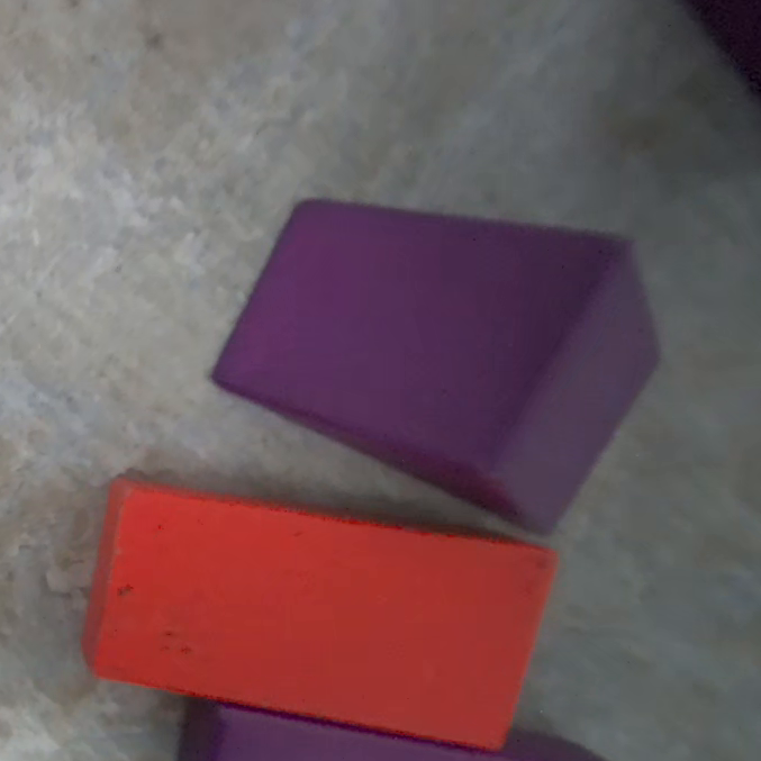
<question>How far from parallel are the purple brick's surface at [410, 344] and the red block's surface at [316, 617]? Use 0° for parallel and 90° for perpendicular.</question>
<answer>41 deg.</answer>
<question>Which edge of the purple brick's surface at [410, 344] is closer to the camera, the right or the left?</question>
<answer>Right.</answer>
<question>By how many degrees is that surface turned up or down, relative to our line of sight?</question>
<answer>18 deg up.</answer>
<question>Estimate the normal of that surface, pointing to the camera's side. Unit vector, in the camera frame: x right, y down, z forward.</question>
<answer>[-0.20, -0.27, -0.94]</answer>
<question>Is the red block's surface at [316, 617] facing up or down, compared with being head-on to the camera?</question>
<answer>Down.</answer>
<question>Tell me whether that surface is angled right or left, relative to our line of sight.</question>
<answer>Right.</answer>
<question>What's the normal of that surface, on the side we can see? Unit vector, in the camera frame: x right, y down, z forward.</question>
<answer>[0.39, 0.10, -0.92]</answer>
